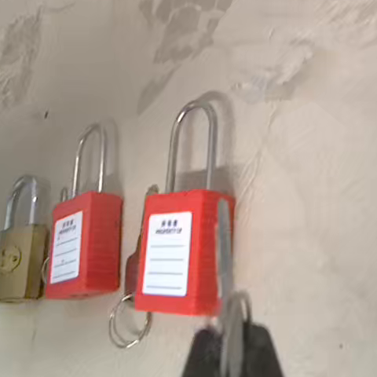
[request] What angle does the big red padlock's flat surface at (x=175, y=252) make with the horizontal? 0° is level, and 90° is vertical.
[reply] 1°
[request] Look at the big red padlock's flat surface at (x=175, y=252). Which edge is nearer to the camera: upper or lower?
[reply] lower
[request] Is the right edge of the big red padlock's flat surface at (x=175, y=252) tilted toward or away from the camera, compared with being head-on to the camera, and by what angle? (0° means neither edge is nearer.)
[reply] toward by 48°
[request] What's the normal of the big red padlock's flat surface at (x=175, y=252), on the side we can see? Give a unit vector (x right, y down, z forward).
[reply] [-0.72, -0.17, -0.67]
